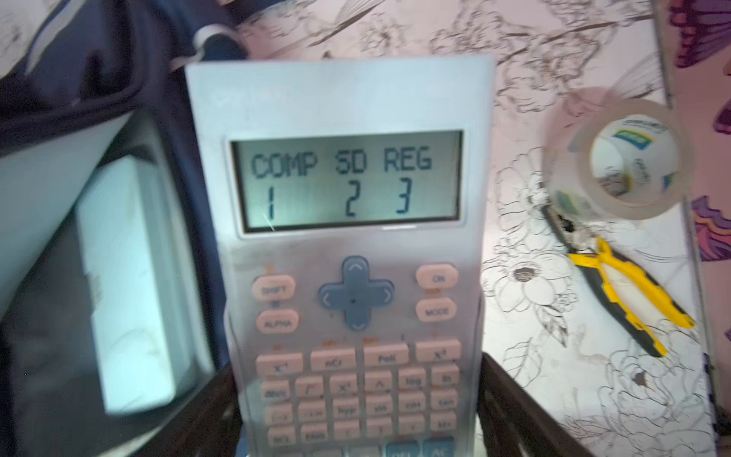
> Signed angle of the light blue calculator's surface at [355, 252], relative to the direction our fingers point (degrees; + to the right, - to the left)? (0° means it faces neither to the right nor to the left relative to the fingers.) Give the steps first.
Normal (right, down, forward): (0.07, 0.23, -0.97)
Fingers: (-0.03, -0.47, 0.88)
Result: 2
